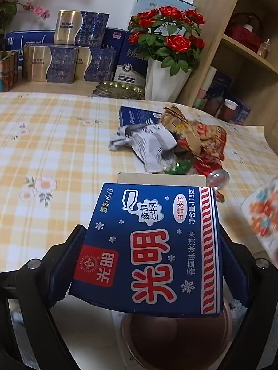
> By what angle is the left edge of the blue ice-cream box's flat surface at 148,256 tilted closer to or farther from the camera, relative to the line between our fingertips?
Farther from the camera by 4°.
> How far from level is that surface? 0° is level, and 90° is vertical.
20°.
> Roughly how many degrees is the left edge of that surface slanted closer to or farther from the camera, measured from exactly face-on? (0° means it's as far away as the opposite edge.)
Farther from the camera by 4°.
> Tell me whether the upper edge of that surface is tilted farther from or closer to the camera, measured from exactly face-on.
Farther from the camera.
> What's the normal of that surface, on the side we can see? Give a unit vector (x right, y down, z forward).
[-0.09, -0.71, -0.69]
